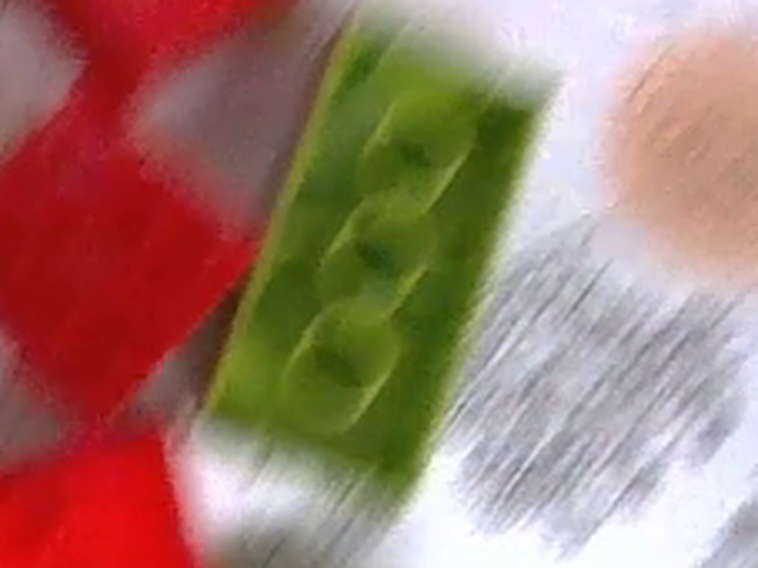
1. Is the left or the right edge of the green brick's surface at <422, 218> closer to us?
the left edge
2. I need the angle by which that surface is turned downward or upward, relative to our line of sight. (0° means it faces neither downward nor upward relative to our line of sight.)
10 degrees upward
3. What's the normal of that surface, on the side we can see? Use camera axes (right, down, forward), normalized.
[0.23, -0.13, -0.97]
